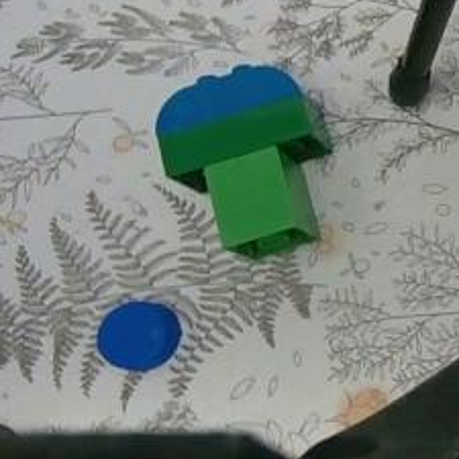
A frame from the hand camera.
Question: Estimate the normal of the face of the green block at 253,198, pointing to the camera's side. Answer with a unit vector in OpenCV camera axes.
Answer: (-0.42, -0.21, -0.89)

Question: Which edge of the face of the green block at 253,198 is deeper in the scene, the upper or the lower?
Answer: Upper.

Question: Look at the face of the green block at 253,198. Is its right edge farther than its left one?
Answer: Nope.

